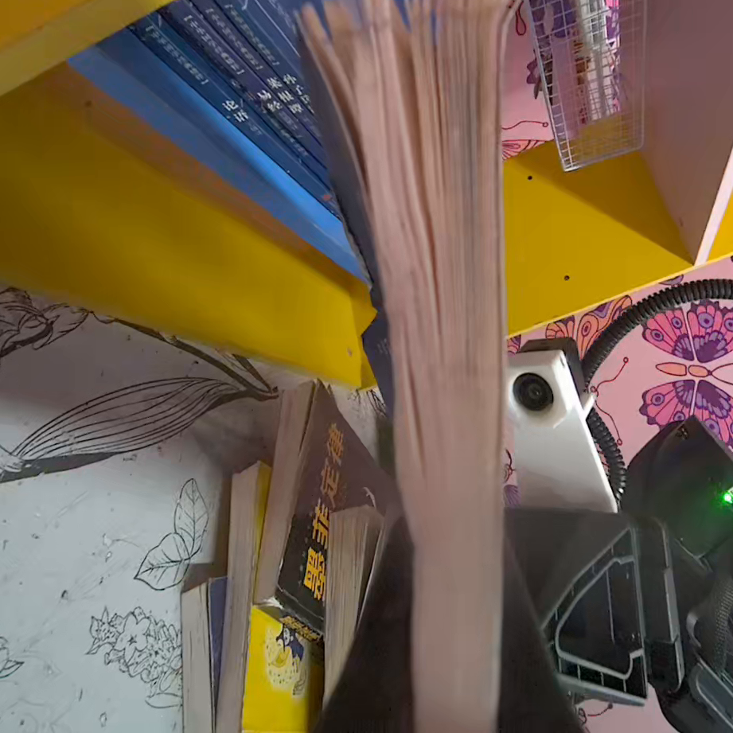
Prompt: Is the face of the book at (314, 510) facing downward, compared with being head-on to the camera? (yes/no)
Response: No.

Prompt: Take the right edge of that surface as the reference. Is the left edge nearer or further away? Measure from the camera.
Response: Nearer.

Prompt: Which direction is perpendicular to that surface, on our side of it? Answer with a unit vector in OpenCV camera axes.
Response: [0.91, -0.21, -0.37]

